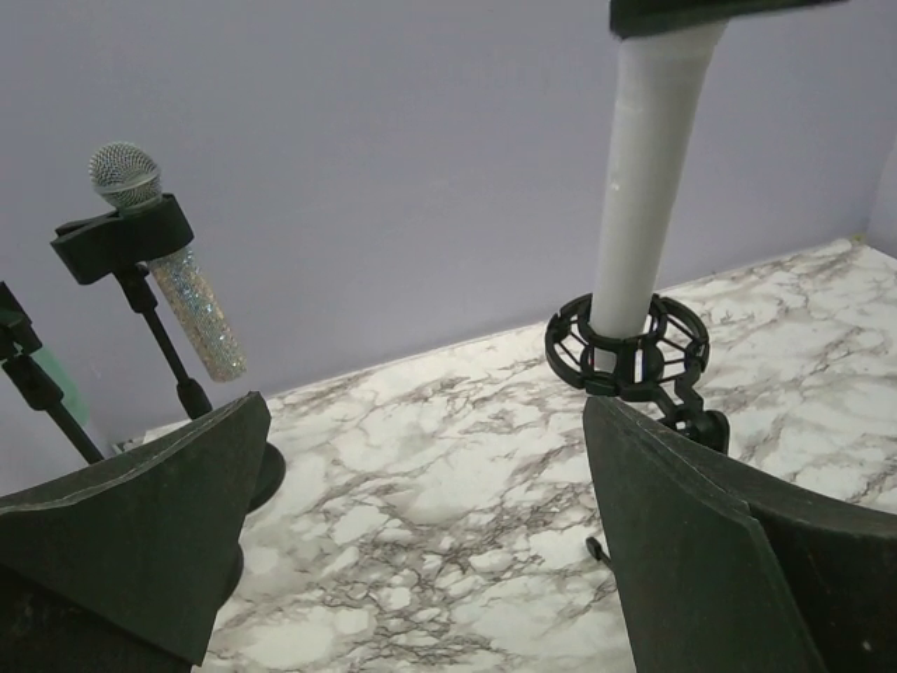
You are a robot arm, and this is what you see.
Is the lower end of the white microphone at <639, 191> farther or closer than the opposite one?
farther
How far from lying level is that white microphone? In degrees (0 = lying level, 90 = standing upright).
81°
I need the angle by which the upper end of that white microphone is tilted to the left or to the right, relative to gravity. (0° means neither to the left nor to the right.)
to the right by 6°
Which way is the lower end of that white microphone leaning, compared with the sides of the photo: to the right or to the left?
to the left
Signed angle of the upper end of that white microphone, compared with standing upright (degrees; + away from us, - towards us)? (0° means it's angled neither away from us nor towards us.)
-8
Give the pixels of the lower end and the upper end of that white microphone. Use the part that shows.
<614, 337> and <669, 21>
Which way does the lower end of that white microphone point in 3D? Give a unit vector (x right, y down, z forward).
[0.09, 0.71, 0.70]
